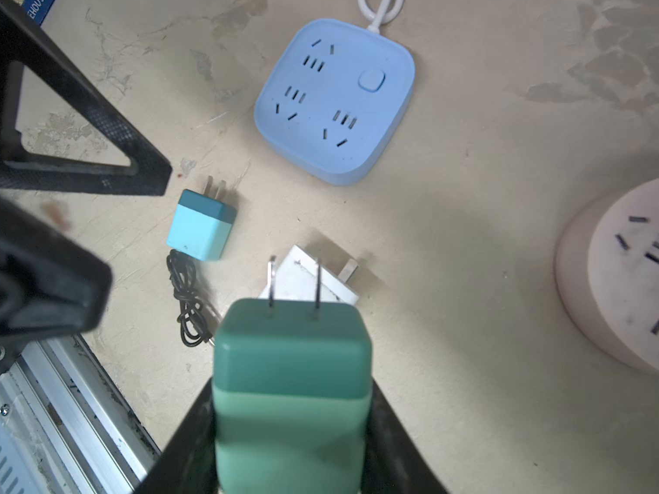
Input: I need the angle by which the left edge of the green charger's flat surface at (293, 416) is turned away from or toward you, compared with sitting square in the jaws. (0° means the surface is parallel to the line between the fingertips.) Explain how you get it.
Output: Normal (right, down, forward): x=0.09, y=0.20, z=-0.98
Line between the fingertips: x=0.99, y=-0.01, z=0.15
Result: 3° away from me
